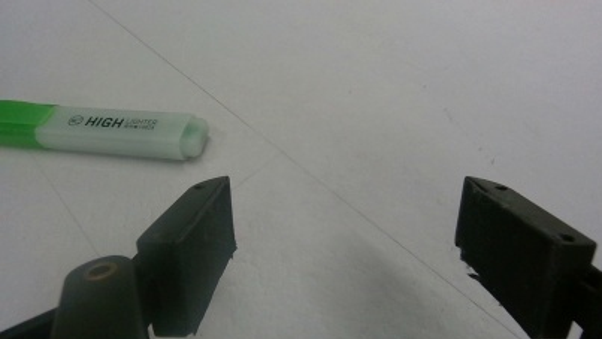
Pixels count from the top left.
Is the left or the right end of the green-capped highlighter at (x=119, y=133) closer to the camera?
The right end
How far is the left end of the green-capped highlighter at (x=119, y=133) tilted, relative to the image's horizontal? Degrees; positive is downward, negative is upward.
-4
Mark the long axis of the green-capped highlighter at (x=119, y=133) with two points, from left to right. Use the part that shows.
(x=0, y=123) and (x=207, y=140)
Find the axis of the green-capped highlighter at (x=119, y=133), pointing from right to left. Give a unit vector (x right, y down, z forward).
x=-0.99, y=-0.08, z=0.12
